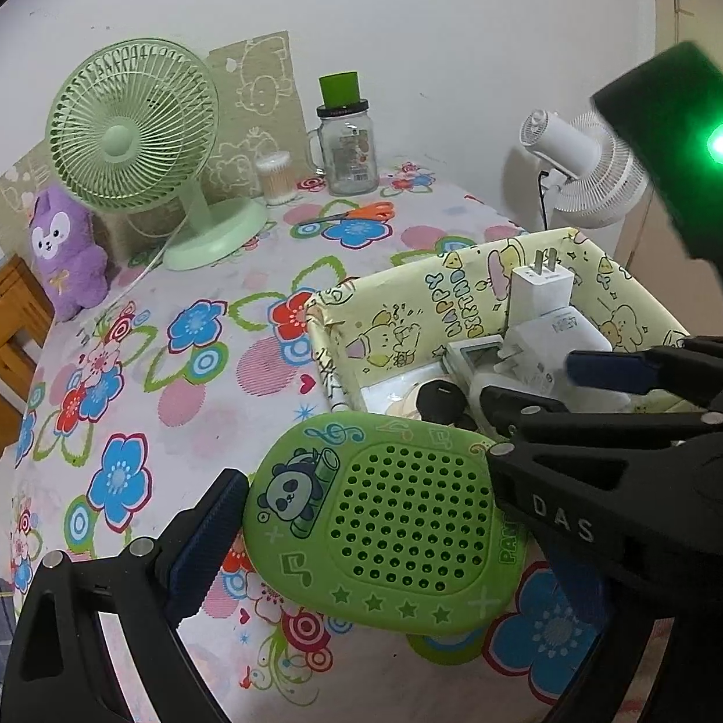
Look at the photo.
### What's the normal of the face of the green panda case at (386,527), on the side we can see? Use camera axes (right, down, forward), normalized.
[-0.05, -0.67, -0.74]

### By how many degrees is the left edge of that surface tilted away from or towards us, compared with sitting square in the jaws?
1 degree away.

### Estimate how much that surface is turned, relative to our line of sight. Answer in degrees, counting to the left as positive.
0

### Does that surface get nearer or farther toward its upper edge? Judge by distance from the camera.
Farther.

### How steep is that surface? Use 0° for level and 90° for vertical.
7 degrees.

